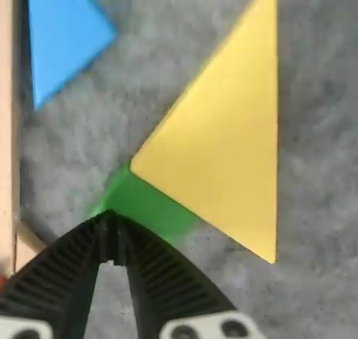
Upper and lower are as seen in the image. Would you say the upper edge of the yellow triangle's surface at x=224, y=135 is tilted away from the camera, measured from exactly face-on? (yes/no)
No.
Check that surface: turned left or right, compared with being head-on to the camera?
Right.
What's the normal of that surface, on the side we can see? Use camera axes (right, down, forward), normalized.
(0.11, 0.40, -0.91)
